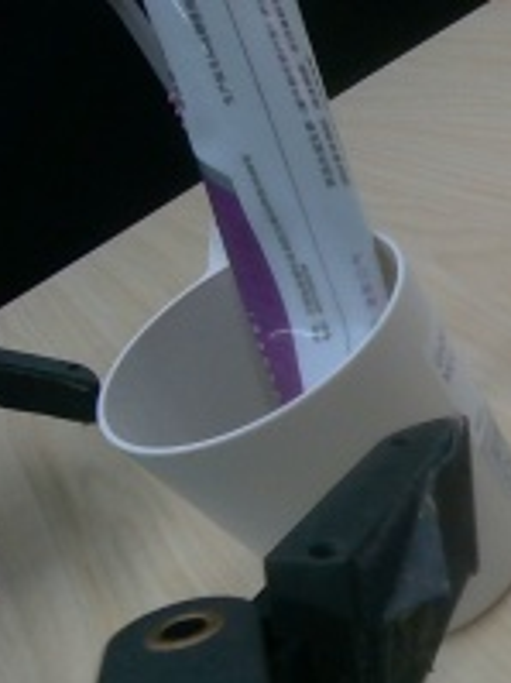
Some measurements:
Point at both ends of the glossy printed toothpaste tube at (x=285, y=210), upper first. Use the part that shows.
(x=232, y=0) and (x=331, y=391)
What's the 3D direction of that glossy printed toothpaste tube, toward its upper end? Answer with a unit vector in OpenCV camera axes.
x=-0.23, y=-0.95, z=-0.21
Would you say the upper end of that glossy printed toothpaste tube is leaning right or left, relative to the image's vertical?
Left
